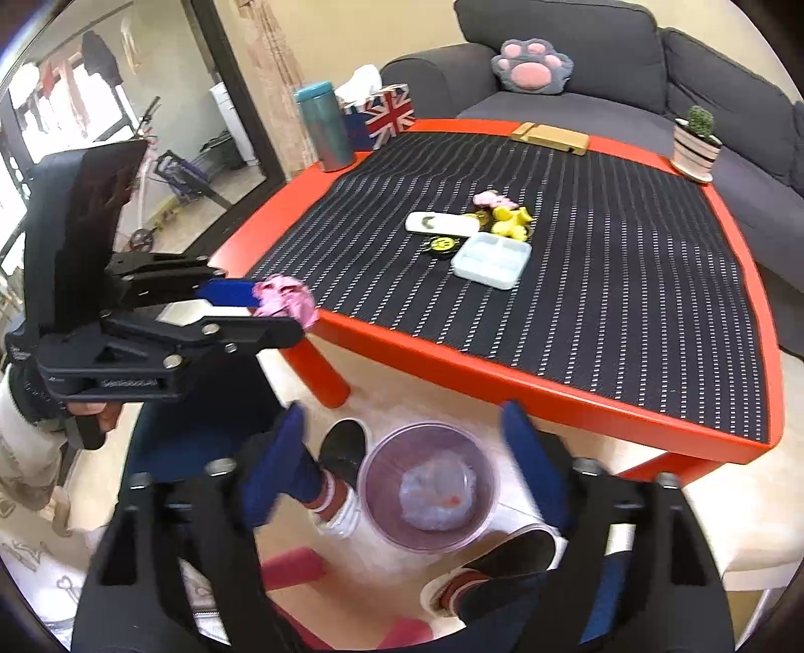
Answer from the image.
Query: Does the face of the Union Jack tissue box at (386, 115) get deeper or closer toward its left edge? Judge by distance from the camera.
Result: Closer.
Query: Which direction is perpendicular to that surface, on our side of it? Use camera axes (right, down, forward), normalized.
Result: [0.85, 0.30, -0.44]
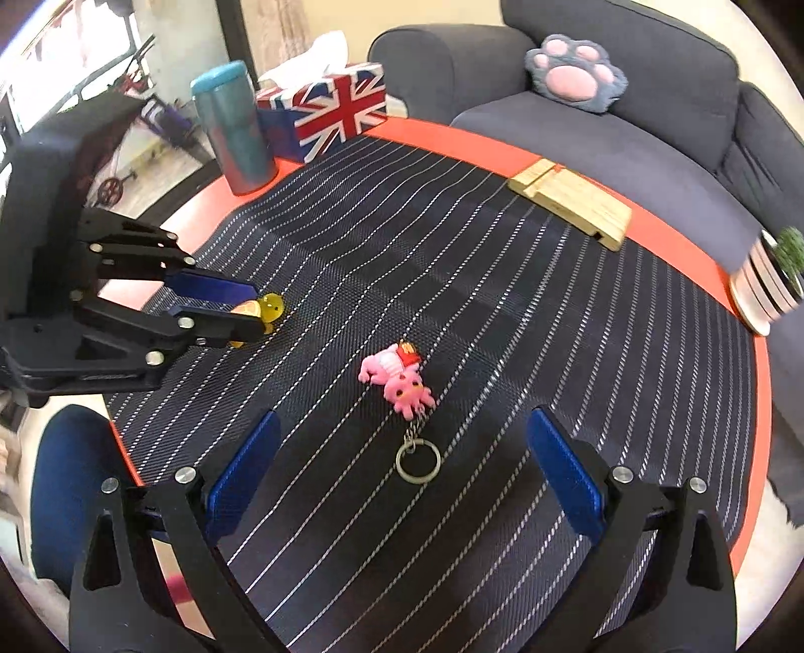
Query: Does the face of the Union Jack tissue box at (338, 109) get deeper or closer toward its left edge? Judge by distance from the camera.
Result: Closer.
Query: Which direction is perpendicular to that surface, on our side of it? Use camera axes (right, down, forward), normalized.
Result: [0.79, 0.51, -0.35]
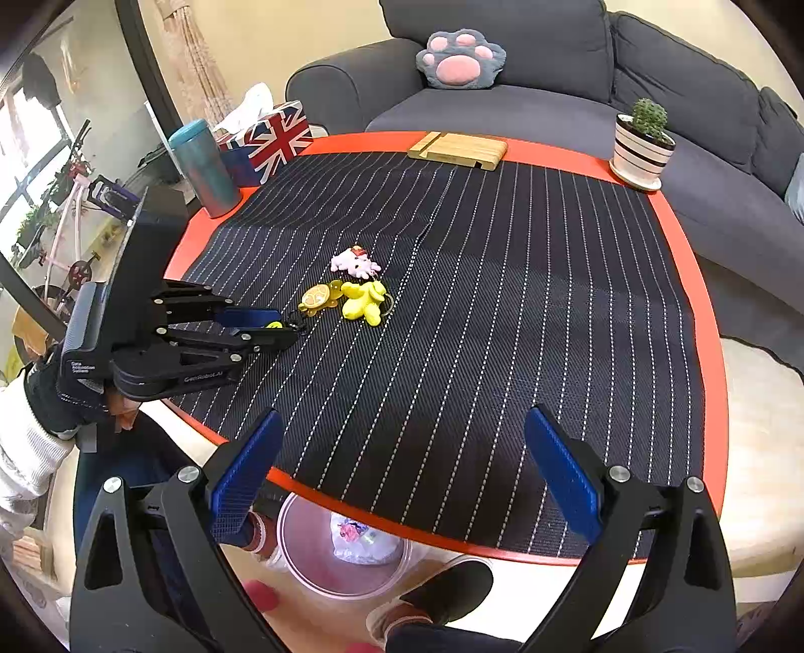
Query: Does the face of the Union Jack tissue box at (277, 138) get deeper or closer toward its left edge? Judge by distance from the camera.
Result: Closer.
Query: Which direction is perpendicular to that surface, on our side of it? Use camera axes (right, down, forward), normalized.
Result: [0.92, 0.24, -0.31]
